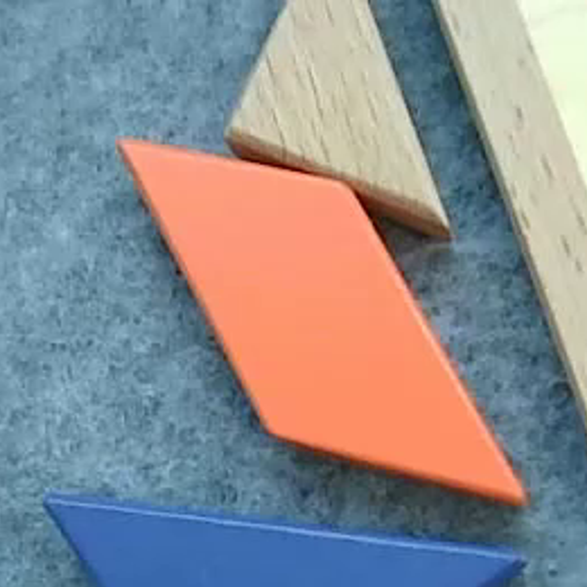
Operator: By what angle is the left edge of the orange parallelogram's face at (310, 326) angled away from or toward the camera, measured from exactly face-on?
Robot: 13° away
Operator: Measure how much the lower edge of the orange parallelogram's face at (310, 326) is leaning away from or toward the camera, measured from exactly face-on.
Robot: 17° toward
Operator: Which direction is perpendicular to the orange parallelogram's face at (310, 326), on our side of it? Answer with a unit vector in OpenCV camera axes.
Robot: (-0.23, -0.31, -0.92)
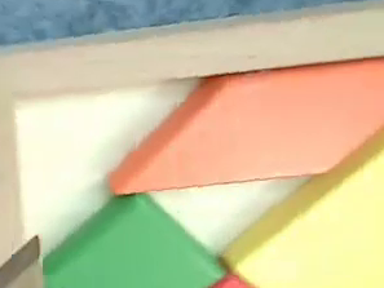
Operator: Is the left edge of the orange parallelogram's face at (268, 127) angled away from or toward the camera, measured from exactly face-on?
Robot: toward
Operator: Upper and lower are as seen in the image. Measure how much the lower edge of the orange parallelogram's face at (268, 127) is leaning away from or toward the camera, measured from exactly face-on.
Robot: 27° away
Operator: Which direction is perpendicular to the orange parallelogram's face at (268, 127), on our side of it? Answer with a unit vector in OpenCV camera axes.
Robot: (0.28, 0.43, -0.86)
